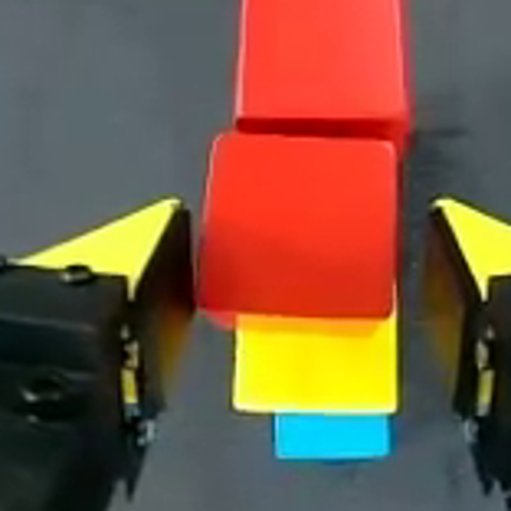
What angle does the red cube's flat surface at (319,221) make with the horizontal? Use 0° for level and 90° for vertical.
5 degrees
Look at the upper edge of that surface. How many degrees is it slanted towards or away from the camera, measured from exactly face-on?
Away by 10 degrees
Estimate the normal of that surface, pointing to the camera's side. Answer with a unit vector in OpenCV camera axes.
(-0.13, -0.13, -0.98)
